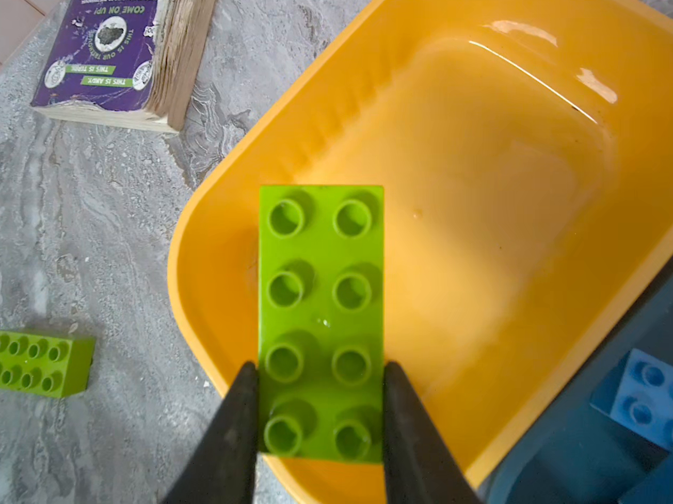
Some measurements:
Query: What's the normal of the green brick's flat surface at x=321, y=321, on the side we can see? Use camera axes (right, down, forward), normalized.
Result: x=-0.01, y=0.12, z=-0.99
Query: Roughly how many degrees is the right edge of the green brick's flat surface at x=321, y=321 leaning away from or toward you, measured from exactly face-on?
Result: 3° toward me.
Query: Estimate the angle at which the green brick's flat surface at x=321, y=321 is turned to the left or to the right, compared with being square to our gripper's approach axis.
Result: 4° to the left.
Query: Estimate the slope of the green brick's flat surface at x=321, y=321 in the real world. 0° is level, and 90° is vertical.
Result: 15°.
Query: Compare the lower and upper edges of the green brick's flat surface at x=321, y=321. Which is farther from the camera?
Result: The lower edge.
